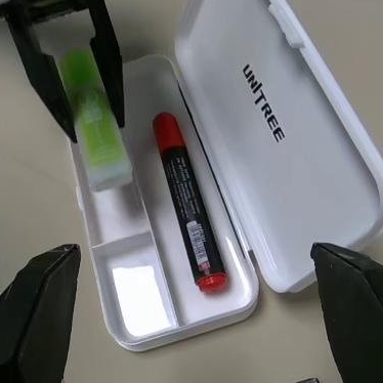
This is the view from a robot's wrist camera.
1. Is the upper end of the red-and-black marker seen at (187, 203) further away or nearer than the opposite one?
Further away
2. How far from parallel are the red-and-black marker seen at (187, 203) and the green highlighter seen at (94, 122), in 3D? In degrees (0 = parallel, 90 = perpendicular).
4°
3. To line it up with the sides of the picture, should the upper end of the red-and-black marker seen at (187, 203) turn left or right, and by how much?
Turn it right by 16°
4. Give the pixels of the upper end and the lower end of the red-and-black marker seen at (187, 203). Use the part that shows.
(162, 112) and (212, 292)
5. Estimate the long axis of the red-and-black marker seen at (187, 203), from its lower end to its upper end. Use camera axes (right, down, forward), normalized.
(-0.25, -0.84, 0.48)
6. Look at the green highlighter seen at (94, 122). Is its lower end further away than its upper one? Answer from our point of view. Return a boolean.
False
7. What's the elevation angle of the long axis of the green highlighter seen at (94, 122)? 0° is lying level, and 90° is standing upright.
1°
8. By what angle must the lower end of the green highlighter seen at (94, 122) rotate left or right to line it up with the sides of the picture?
Turn it left by 16°
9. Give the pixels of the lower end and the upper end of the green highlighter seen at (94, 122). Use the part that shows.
(113, 188) and (74, 50)
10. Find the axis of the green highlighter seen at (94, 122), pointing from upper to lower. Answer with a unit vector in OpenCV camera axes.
(0.31, 0.83, -0.46)
